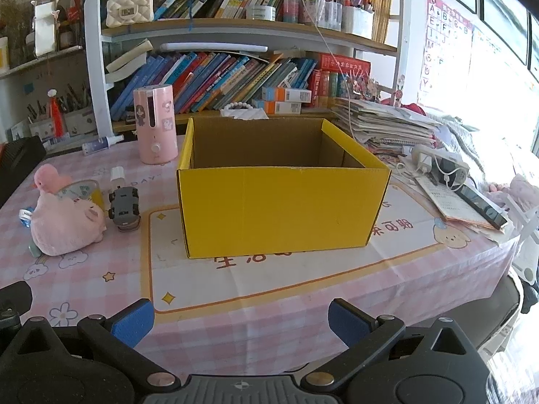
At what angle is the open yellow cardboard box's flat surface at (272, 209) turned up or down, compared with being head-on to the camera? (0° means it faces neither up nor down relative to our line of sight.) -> 35° down
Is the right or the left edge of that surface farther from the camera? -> right
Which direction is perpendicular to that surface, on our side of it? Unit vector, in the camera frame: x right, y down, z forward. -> x=0.19, y=0.54, z=-0.82
